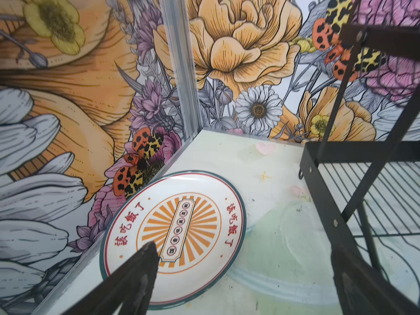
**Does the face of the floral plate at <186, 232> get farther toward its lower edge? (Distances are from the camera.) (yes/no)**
No

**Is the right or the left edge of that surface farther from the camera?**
The left edge

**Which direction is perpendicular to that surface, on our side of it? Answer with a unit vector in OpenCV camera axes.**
(-0.09, -0.78, -0.62)

